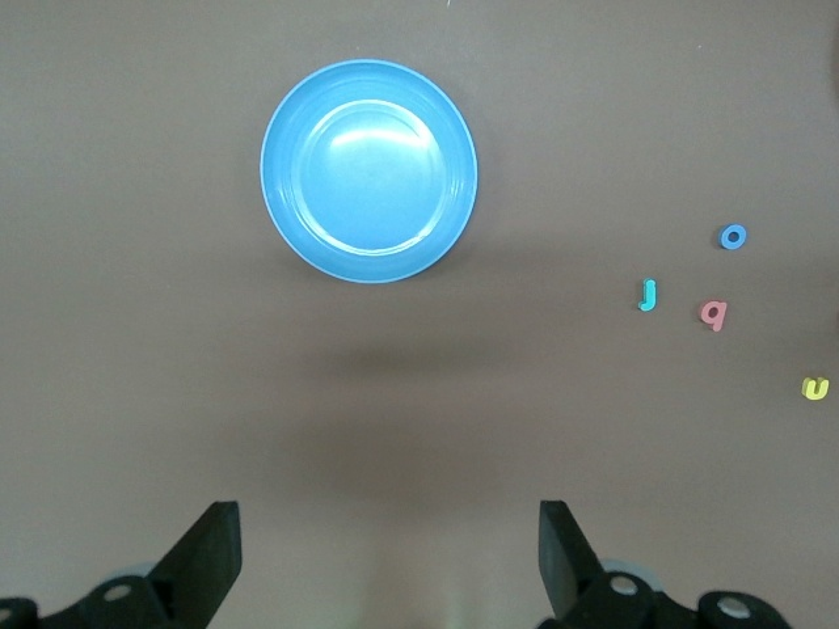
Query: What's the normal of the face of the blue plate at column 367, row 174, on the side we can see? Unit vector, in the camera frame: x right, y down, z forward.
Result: x=0.01, y=0.29, z=-0.96
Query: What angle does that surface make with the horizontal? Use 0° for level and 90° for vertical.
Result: 0 degrees.
